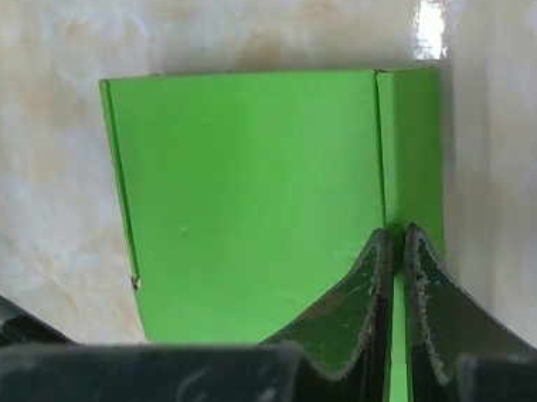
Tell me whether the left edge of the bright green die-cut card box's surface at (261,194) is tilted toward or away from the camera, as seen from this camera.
Away.

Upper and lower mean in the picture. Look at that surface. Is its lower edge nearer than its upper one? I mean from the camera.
No.

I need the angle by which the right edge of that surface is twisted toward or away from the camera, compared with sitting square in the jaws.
Toward by 31°.

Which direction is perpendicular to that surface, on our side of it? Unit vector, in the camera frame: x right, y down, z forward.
[-0.70, 0.26, -0.67]

